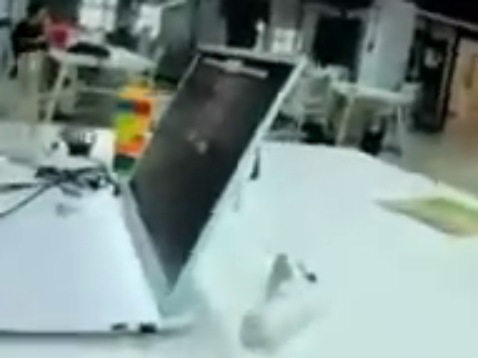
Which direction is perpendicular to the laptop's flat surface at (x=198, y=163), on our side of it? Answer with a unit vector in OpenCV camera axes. (-0.82, -0.43, -0.38)
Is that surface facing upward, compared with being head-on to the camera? Yes.
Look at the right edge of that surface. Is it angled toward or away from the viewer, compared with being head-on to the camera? Toward.
